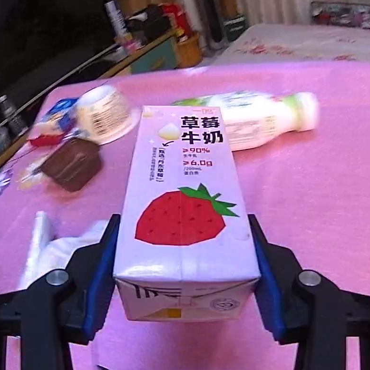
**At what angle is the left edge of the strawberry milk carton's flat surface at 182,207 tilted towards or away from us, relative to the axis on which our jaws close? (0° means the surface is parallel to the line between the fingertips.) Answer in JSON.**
{"direction": "none", "degrees": 0}

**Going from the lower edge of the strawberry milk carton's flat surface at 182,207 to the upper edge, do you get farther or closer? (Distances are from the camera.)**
farther

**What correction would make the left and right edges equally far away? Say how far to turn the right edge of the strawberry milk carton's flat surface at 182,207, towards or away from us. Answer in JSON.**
{"turn": "towards", "degrees": 1}

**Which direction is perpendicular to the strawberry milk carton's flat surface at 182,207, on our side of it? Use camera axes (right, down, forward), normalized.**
[0.01, -0.74, -0.68]

